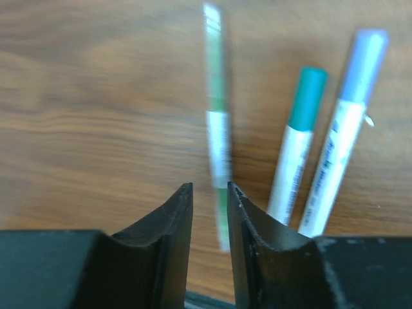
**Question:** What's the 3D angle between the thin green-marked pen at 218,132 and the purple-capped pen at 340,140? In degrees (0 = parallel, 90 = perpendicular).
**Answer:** 9°

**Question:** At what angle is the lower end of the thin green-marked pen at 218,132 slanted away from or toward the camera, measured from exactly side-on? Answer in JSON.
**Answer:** {"direction": "away", "degrees": 17}

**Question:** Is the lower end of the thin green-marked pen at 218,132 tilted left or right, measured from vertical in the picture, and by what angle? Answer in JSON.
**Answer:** {"direction": "right", "degrees": 2}

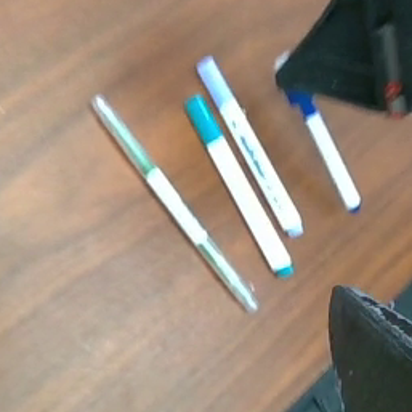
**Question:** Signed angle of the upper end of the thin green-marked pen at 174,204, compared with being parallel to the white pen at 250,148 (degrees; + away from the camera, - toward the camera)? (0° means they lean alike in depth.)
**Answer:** -3

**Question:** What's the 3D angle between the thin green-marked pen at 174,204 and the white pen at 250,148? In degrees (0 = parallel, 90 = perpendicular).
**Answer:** 9°

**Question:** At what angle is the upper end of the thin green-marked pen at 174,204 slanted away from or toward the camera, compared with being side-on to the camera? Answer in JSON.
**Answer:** {"direction": "toward", "degrees": 5}

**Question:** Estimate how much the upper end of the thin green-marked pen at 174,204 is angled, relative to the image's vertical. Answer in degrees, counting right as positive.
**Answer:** -37

